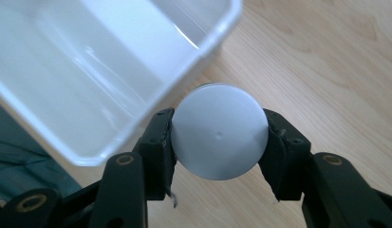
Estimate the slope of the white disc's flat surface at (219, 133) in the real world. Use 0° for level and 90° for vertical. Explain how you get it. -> Normal (right, down, forward): [-0.04, 0.10, -0.99]
Up: [-0.09, 0.08, -0.99]
Result: 3°.
